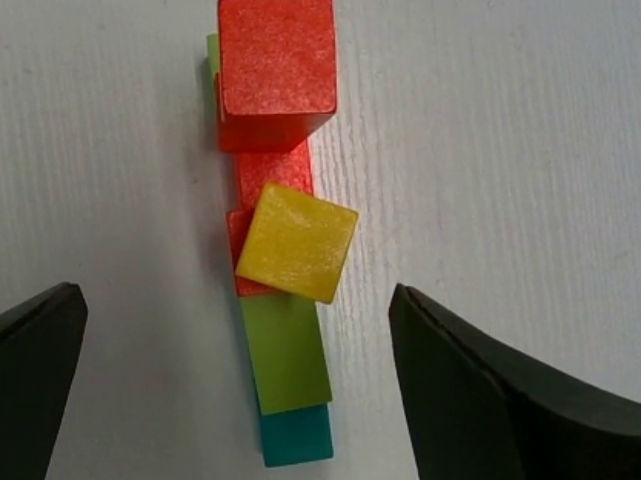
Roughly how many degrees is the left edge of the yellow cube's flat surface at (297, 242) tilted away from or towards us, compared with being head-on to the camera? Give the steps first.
Normal (right, down, forward): x=0.19, y=-0.03, z=-0.98
Result: towards us by 9°
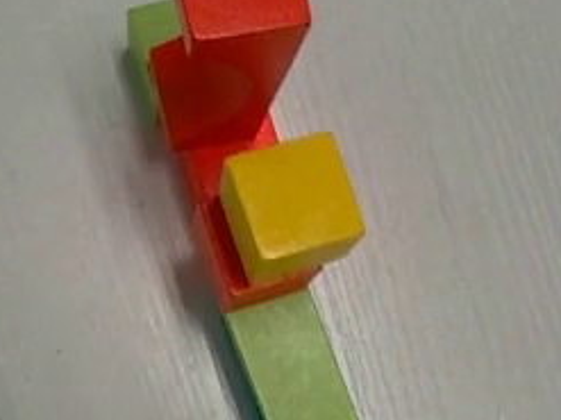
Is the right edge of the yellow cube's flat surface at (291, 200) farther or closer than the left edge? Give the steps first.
Normal (right, down, forward): x=0.17, y=-0.27, z=-0.95
Result: farther
